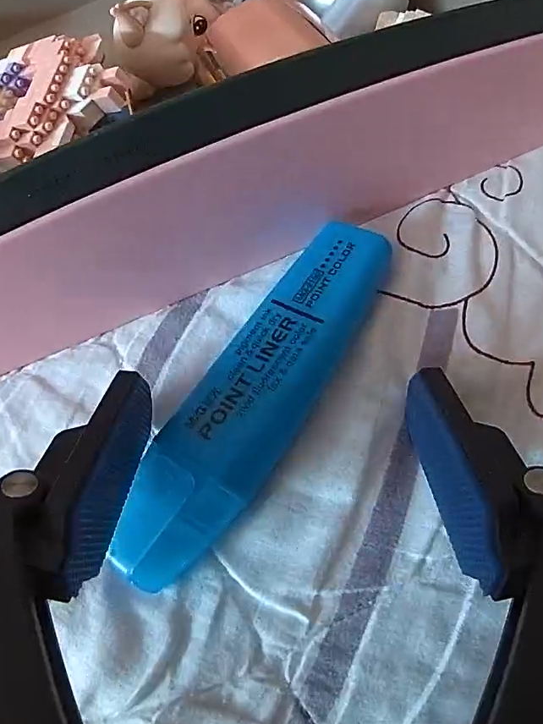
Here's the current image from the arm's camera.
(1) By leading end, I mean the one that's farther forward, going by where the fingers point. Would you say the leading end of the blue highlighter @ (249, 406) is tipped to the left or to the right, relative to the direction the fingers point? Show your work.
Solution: Ends: upper (371, 229); lower (121, 575)
Axis, lower to upper (right, down, forward): (0.55, -0.78, 0.29)
Fingers: (-0.01, -0.47, 0.88)
Result: right
